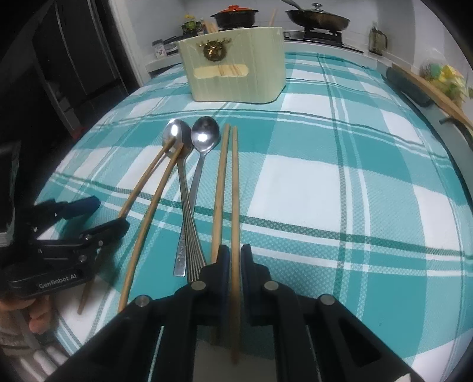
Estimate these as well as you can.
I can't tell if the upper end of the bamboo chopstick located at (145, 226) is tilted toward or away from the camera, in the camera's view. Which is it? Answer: away from the camera
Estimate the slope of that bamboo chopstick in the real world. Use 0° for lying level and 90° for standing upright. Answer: 0 degrees
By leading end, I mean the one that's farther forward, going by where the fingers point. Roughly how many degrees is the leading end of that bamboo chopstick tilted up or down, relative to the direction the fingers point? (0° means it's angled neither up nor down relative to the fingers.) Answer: 42 degrees up
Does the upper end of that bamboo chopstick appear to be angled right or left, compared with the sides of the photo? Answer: right
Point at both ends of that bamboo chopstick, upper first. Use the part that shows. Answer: (182, 143) and (121, 313)
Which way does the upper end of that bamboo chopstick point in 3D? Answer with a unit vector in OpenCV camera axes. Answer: (0.13, -0.80, 0.59)
